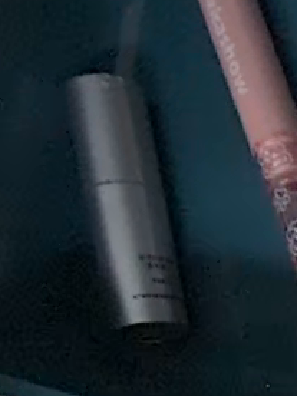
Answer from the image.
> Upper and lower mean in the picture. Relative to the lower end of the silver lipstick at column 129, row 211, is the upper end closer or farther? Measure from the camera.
farther
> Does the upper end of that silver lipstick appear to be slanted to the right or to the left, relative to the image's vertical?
left
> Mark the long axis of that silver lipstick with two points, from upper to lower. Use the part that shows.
column 99, row 72 and column 156, row 337
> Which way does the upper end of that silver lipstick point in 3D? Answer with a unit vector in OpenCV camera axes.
[-0.11, -0.91, 0.39]
